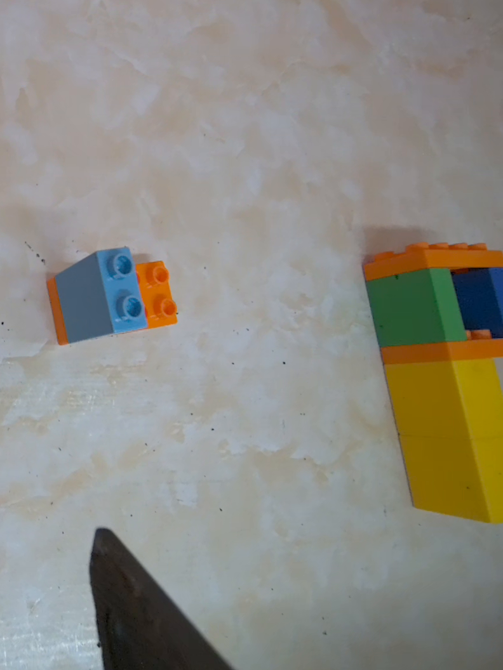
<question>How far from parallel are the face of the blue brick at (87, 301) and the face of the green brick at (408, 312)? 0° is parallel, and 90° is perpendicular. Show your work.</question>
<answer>Normal (right, down, forward): x=-0.65, y=0.17, z=-0.74
Other normal: x=-0.63, y=0.01, z=-0.78
Result: 9°</answer>
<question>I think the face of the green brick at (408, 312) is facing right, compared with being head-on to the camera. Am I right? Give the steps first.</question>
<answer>Normal (right, down, forward): x=-0.63, y=0.01, z=-0.78
Result: no</answer>
